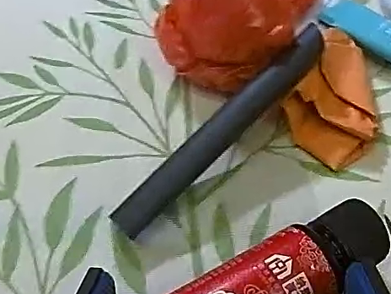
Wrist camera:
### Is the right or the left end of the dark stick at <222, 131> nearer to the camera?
the left end

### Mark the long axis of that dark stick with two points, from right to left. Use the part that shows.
<325, 33> and <119, 229>

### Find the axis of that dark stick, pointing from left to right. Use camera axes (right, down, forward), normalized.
[0.71, -0.67, 0.20]

